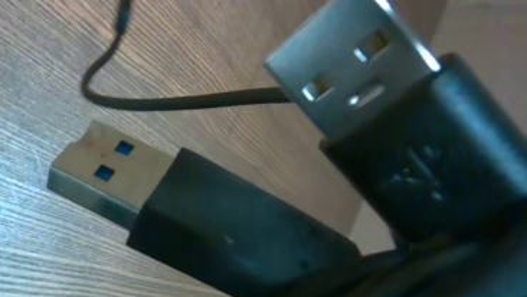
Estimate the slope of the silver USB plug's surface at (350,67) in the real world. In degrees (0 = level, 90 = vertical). 64 degrees
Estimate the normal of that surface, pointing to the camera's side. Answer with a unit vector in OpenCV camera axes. [0.00, 0.13, -0.99]
